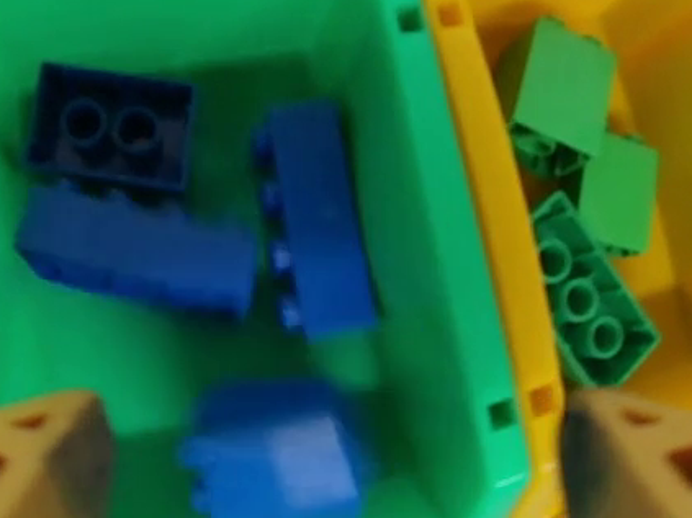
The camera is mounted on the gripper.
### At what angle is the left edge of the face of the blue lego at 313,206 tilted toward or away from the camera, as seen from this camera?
toward the camera by 8°

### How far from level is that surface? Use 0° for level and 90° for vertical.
2°

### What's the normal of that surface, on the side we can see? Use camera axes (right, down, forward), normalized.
(0.18, -0.06, -0.98)

